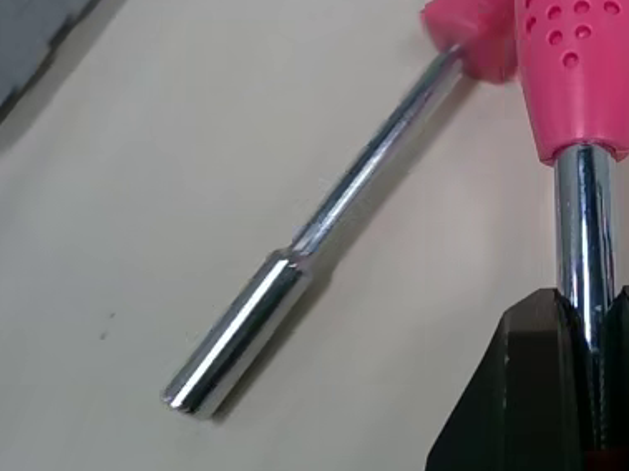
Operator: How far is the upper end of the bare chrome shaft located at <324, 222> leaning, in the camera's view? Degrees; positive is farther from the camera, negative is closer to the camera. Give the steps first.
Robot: Ends: upper <459, 50>; lower <178, 410>
Axis, lower to upper (right, down, forward): [0.59, -0.79, 0.14]
Result: 10
